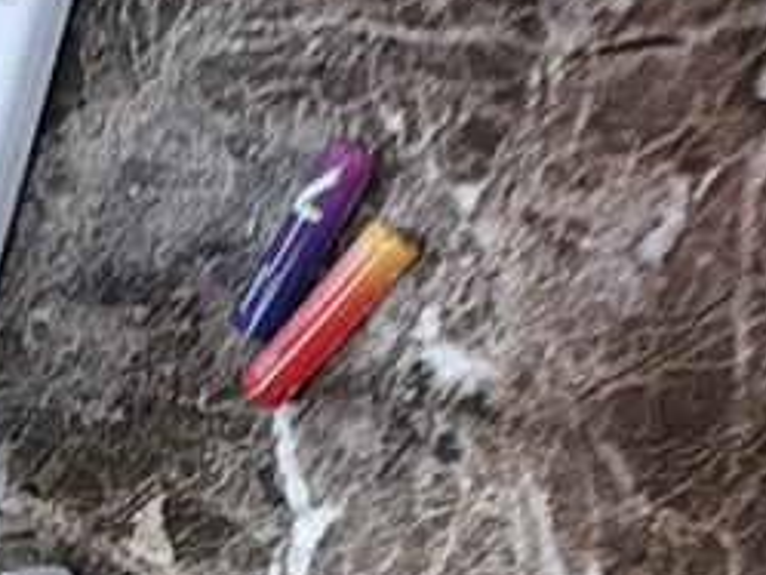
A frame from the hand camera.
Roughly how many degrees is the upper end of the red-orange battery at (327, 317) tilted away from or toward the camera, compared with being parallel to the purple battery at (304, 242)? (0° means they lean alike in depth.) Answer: 4° toward
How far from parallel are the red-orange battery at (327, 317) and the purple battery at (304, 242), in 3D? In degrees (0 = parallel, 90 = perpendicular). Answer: 10°
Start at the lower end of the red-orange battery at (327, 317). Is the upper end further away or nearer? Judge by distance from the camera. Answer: Nearer
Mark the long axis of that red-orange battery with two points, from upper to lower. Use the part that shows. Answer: (398, 231) and (254, 401)
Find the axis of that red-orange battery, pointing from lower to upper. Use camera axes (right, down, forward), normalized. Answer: x=0.64, y=-0.73, z=-0.22
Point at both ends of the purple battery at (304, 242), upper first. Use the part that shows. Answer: (356, 147) and (250, 337)
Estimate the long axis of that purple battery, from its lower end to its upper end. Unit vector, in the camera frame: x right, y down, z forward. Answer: x=0.52, y=-0.84, z=-0.15
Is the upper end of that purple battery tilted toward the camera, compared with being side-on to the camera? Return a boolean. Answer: True
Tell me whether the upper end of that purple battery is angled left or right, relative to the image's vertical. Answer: Right
